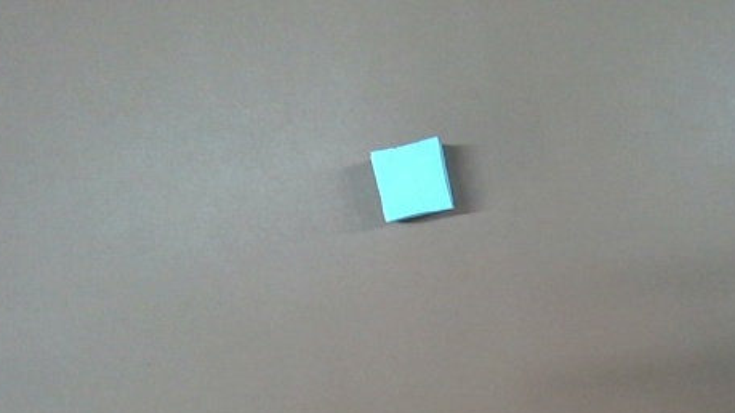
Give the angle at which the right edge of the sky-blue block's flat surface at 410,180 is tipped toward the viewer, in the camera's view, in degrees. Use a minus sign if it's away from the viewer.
2
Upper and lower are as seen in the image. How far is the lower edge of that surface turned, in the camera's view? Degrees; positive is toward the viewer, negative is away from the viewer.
-3
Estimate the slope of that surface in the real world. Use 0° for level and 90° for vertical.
7 degrees
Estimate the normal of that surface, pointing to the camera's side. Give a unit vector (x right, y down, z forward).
(-0.10, 0.09, -0.99)
